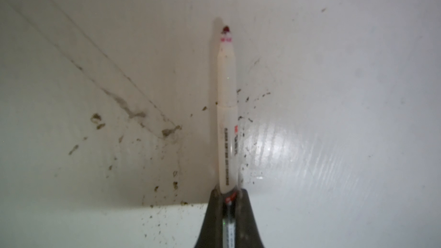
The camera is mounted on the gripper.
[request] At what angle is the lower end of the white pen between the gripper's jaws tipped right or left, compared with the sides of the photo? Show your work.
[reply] Ends: lower 228,203; upper 225,26
Result: Right by 1°
